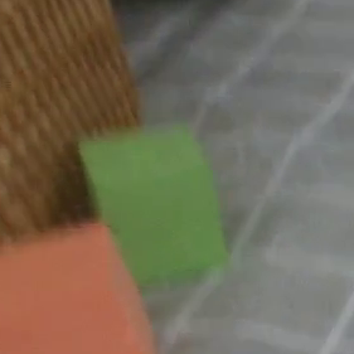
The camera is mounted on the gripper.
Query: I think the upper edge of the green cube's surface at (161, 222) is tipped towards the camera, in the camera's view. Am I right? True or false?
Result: True
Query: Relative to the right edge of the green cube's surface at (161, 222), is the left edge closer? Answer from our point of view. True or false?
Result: True
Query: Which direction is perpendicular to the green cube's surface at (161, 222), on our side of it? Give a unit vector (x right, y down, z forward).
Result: [0.16, 0.39, -0.91]
